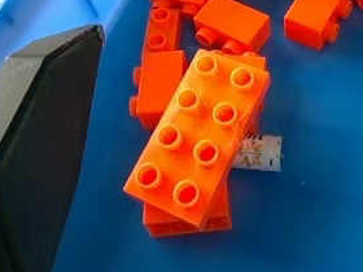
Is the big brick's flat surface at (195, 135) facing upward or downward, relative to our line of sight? up
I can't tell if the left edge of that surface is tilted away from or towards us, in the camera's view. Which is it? away
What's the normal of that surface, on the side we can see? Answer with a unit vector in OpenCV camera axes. x=-0.17, y=-0.33, z=-0.93
